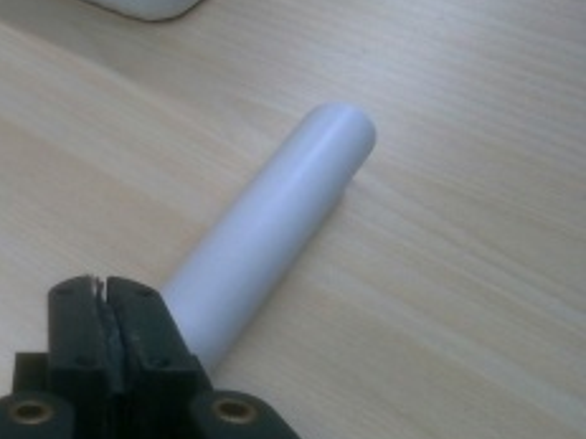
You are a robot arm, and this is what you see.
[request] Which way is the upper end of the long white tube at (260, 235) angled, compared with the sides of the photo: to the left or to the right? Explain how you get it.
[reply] Ends: upper (358, 108); lower (174, 345)
Result: Right
